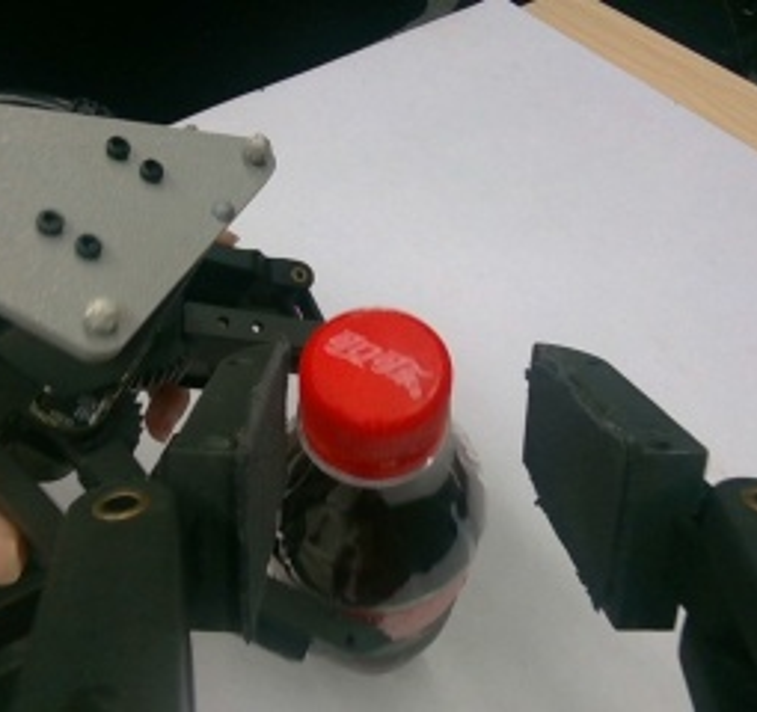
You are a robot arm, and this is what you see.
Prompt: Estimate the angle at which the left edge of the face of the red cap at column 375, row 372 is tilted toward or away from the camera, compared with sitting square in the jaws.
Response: Toward by 2°

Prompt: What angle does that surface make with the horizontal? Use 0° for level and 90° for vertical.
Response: 4°

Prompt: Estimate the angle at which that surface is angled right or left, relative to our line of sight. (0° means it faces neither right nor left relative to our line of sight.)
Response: Right by 4°

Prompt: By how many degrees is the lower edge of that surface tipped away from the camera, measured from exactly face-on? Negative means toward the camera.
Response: -34

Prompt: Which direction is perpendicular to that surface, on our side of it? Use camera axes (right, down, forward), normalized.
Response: x=0.07, y=-0.57, z=-0.82

